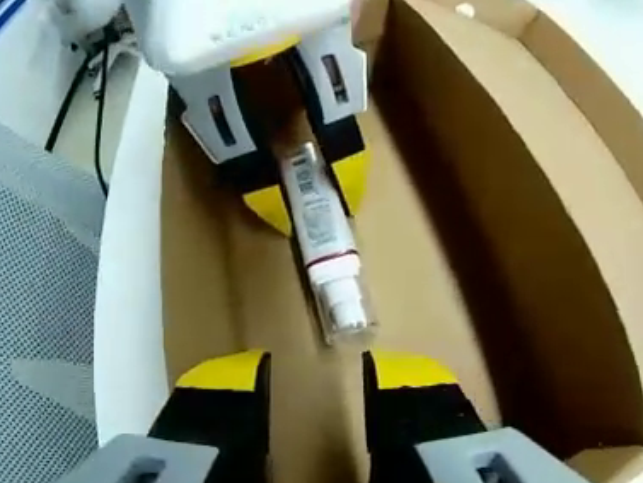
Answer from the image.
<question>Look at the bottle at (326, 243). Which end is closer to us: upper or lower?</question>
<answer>the lower end</answer>
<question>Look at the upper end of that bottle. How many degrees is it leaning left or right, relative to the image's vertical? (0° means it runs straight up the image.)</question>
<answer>left by 16°</answer>
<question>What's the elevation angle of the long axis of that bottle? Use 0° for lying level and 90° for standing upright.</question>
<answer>5°</answer>
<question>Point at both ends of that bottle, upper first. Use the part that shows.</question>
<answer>(297, 146) and (354, 341)</answer>
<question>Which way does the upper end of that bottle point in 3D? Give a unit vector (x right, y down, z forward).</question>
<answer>[-0.26, -0.90, 0.36]</answer>
